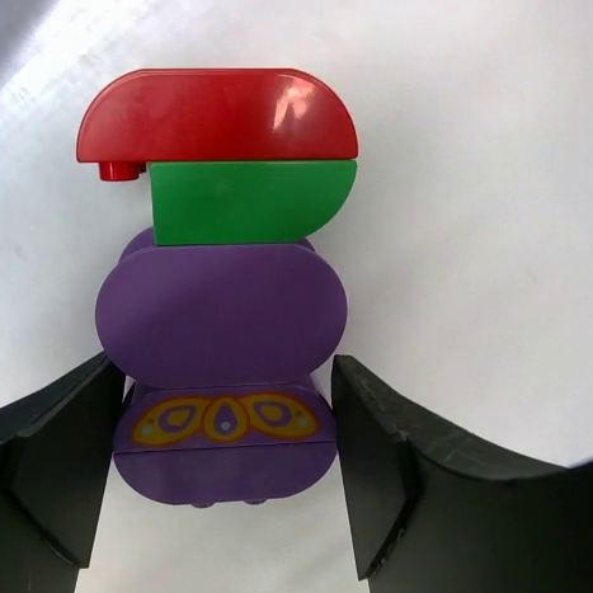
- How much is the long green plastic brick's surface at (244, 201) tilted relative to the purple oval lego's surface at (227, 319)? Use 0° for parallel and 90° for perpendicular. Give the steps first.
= Normal (right, down, forward): [0.18, 0.42, -0.89]
Other normal: [0.19, 0.35, -0.92]
Result: 4 deg
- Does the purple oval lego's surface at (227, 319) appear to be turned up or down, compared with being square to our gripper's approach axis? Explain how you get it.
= Normal (right, down, forward): [0.19, 0.35, -0.92]
Fingers: [-0.06, -0.76, 0.65]
Result: up
